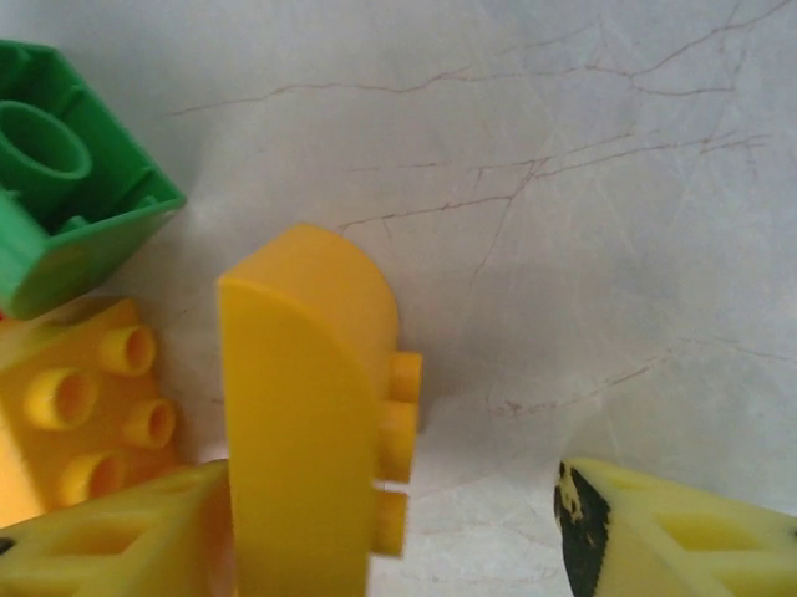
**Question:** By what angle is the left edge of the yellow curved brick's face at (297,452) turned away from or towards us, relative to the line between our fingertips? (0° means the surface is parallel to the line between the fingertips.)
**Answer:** 0 degrees.

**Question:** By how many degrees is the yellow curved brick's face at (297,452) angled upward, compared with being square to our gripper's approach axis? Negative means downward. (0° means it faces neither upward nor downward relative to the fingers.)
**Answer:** 6

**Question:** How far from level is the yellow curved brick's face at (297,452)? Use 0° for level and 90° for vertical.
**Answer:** 7 degrees.

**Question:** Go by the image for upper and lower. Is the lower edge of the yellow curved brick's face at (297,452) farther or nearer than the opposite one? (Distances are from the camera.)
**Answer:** Farther.

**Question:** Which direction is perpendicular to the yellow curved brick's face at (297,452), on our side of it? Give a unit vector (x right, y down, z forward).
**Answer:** x=0.00, y=0.34, z=-0.94

